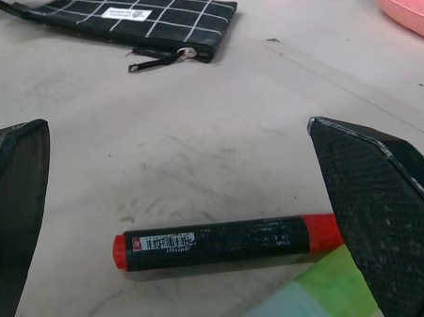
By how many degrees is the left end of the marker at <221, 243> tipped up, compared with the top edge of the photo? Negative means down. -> -6
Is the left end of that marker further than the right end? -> no
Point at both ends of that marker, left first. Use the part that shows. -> <113, 254> and <340, 230>
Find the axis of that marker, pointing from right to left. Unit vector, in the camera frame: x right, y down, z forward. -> (-0.97, 0.11, -0.21)
